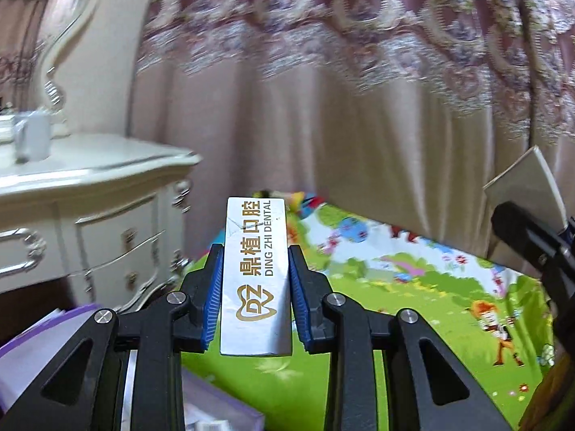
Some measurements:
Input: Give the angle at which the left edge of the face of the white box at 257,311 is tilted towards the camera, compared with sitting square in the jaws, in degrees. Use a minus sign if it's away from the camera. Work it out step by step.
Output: Normal (right, down, forward): (0.13, -0.42, -0.90)
Line between the fingertips: (0.99, 0.00, 0.15)
Result: 0
